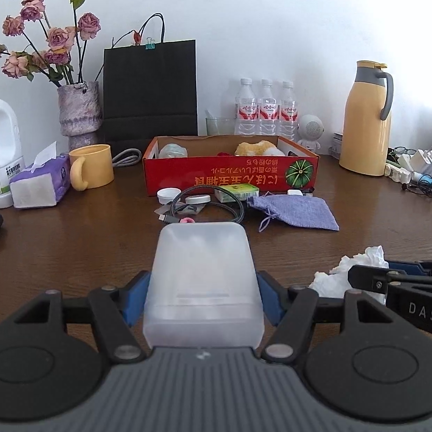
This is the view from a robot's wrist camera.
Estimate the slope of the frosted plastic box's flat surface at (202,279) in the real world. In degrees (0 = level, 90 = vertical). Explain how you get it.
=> Normal (right, down, forward): [0.01, -0.86, -0.51]
Up: [0.01, -0.89, -0.46]
Result: 3°.
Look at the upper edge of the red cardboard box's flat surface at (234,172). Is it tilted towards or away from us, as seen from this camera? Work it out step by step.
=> Normal (right, down, forward): [0.11, 0.48, -0.87]
Result: Towards.
